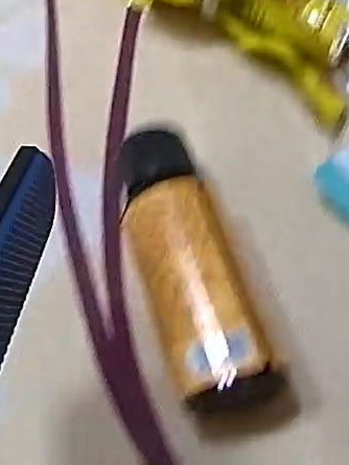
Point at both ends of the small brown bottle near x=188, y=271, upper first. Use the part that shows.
x=146, y=128 and x=234, y=410
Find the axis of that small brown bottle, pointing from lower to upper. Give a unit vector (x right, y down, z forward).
(-0.25, -0.85, 0.46)
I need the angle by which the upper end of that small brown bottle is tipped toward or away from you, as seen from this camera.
25 deg away.
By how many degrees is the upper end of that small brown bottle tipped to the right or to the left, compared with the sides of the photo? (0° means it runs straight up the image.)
17 deg left.
